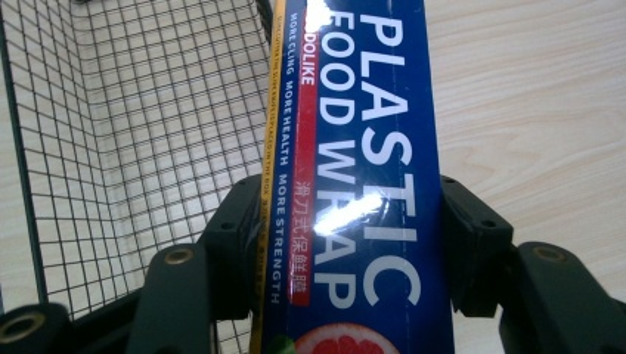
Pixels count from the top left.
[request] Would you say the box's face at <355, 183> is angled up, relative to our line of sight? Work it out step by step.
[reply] Normal (right, down, forward): [0.11, -0.30, -0.95]
Result: yes
